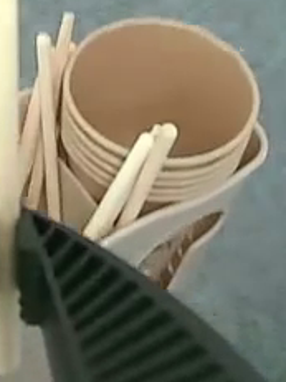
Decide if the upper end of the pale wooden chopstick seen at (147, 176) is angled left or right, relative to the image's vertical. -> right
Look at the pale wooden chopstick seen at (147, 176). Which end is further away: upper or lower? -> the lower end
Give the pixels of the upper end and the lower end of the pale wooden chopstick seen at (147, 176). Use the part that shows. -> (172, 124) and (122, 229)
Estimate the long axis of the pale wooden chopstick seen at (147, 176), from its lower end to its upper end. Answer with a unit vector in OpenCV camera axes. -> (0.34, -0.69, -0.64)
